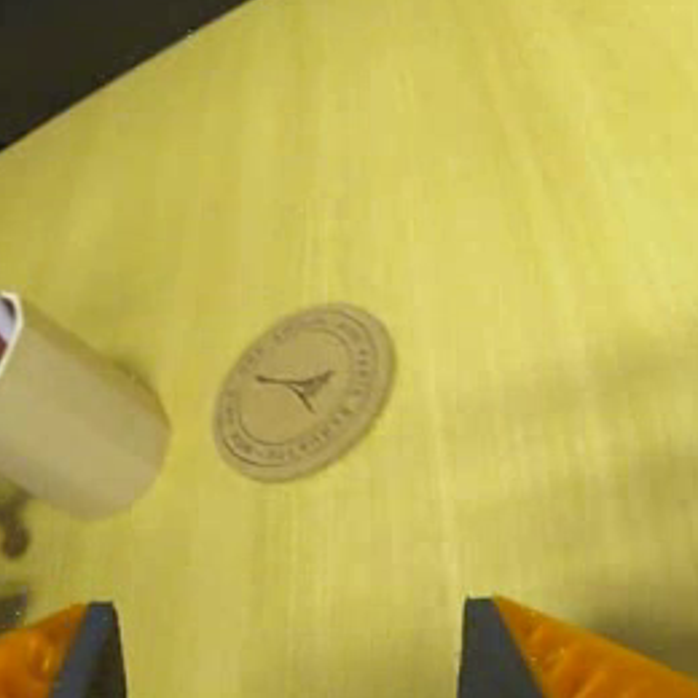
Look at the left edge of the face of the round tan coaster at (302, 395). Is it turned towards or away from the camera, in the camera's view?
Away.
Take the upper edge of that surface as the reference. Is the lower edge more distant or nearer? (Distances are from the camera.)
Nearer.
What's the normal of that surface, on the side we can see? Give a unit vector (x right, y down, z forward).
x=-0.54, y=-0.51, z=-0.67
